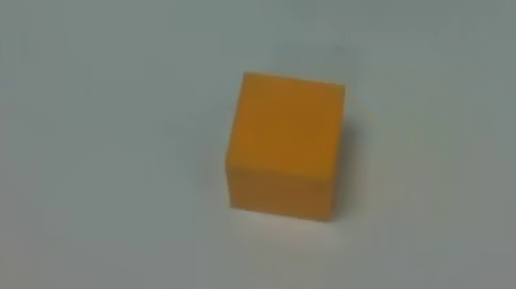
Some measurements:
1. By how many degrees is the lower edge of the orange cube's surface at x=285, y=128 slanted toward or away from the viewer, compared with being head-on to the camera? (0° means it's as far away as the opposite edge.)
28 degrees toward the viewer
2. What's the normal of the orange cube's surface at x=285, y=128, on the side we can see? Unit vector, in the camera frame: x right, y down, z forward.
x=-0.02, y=-0.45, z=-0.89
